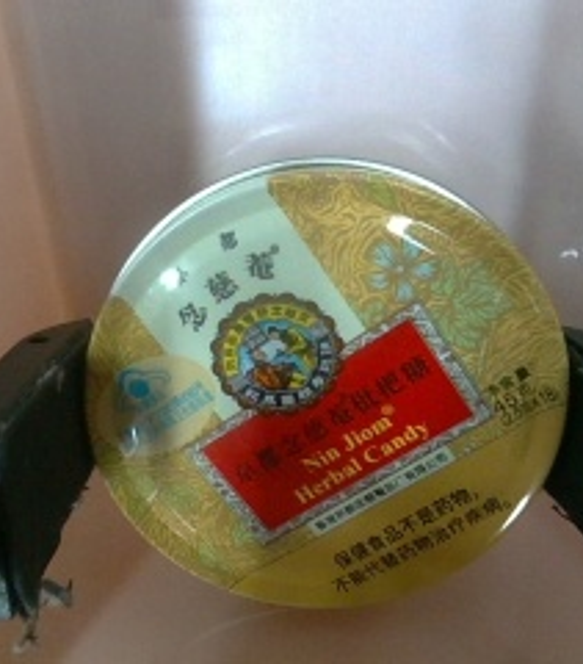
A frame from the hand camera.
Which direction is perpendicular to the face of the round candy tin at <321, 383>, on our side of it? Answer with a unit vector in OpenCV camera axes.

x=0.02, y=0.26, z=-0.96

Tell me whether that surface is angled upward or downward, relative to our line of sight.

downward

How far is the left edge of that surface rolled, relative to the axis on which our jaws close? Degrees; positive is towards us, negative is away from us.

-3

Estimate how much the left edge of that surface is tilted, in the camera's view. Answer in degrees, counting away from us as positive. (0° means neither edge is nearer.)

-4

